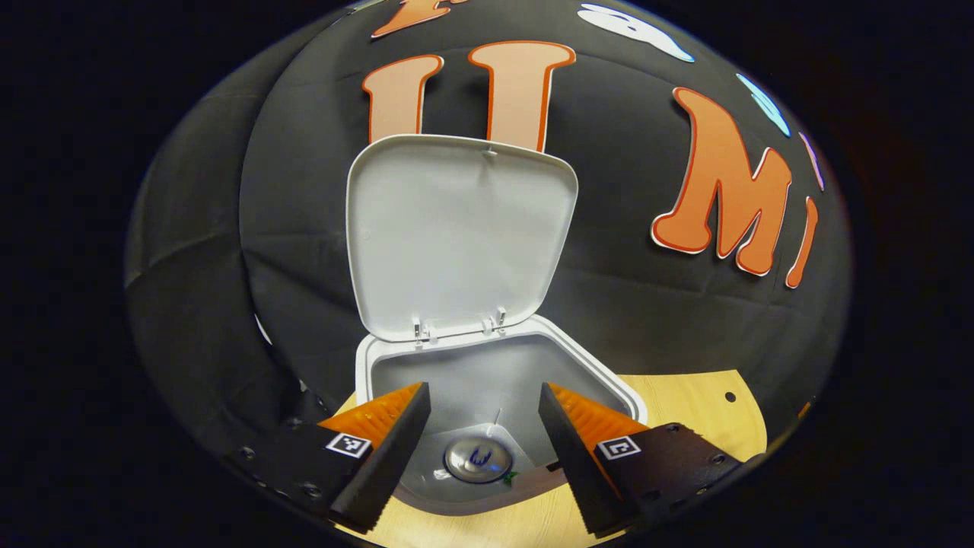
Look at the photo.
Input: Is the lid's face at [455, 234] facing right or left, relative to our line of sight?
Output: right
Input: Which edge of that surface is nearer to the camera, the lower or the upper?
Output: upper
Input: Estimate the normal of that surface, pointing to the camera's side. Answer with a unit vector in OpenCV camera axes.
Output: (0.45, 0.47, -0.76)
